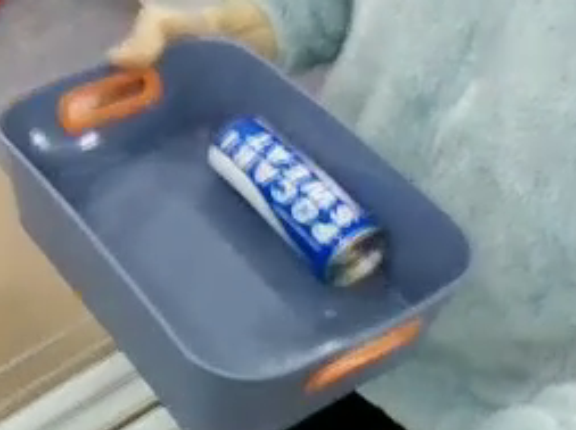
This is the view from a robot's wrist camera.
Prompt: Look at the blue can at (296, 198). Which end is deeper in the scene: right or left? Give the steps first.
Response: Ends: right (370, 272); left (219, 128)
Axis, left to right (right, down, forward): [0.62, 0.62, -0.47]
Result: the left end

